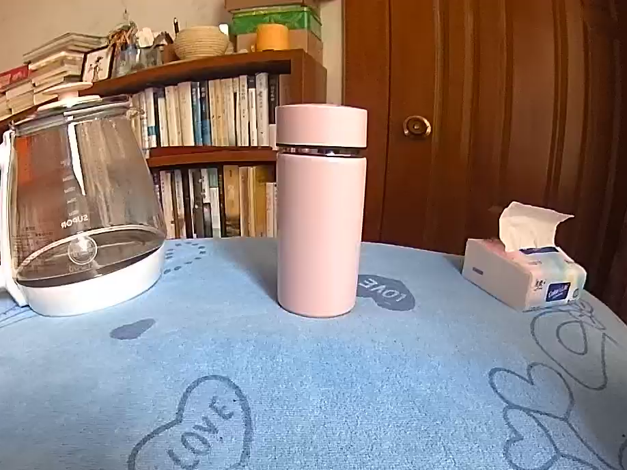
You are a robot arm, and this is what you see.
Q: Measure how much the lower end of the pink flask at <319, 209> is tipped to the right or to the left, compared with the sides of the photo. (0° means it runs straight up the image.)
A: 2° to the left
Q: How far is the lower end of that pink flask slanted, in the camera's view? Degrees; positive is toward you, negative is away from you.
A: -13
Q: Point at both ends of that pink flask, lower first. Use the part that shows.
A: <314, 318> and <322, 103>
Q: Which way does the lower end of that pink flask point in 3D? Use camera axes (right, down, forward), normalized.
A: [-0.05, 0.96, 0.27]
